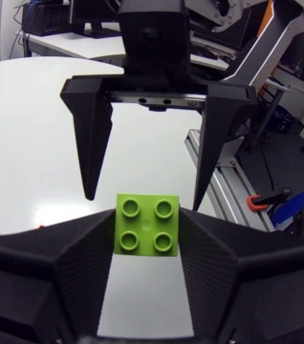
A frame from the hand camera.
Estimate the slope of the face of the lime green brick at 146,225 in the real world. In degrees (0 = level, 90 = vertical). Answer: 34 degrees
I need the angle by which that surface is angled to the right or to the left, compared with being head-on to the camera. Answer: 1 degree left
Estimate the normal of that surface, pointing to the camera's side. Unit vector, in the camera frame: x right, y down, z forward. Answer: x=0.00, y=-0.23, z=-0.97
